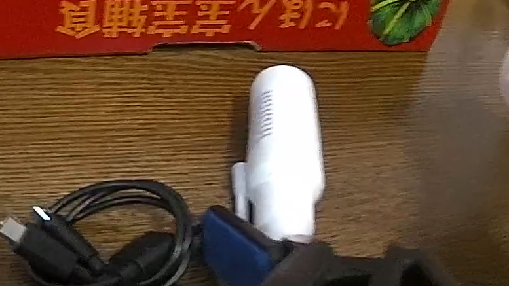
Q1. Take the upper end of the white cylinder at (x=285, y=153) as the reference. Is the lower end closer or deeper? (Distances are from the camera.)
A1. closer

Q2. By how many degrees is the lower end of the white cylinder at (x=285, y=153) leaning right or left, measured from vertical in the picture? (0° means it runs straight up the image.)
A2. 0 deg

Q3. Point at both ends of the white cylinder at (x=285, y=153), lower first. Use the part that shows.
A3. (x=282, y=241) and (x=283, y=65)

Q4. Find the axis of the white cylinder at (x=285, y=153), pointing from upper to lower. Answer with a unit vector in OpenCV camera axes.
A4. [-0.04, 0.74, -0.68]

